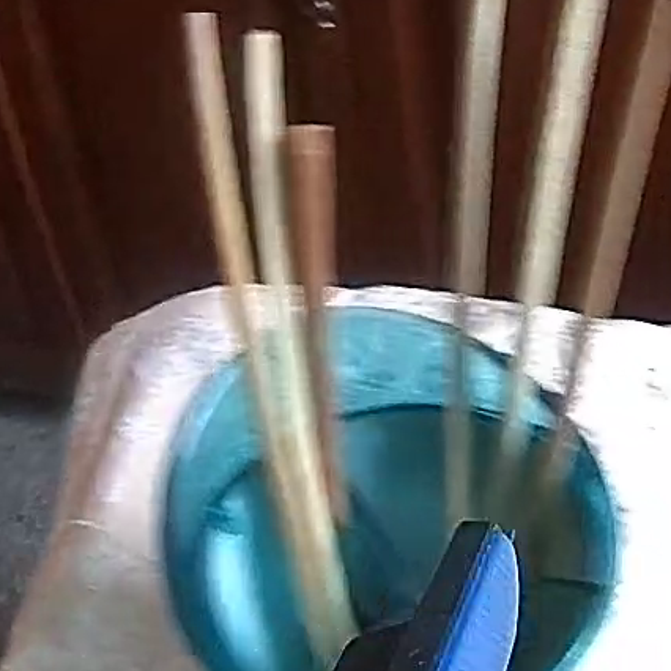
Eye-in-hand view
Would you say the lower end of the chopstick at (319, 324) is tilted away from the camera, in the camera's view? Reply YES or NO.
YES
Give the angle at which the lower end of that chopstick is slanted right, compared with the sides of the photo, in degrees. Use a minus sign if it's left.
4
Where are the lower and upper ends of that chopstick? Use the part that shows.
(339, 522) and (310, 124)
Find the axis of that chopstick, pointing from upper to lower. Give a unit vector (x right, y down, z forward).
x=0.07, y=0.97, z=0.24
